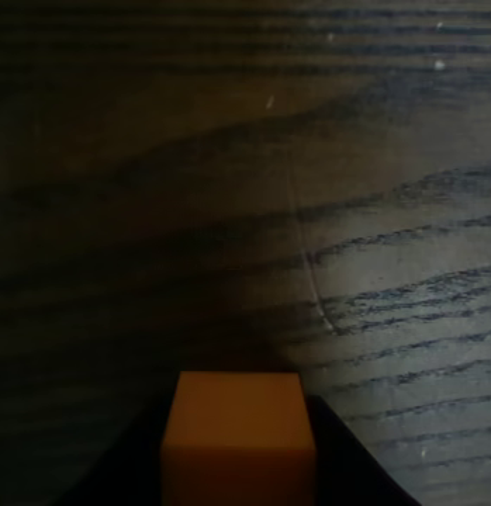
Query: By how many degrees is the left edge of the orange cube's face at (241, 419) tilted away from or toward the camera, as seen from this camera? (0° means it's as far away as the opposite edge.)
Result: 3° toward
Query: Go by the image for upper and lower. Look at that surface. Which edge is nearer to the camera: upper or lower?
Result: lower
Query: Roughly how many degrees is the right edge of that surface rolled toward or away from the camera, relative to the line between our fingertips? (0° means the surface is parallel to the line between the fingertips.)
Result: 2° away
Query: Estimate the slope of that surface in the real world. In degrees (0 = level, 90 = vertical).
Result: 85°
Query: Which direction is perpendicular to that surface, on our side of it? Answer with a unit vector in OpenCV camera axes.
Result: (0.03, -0.96, -0.29)
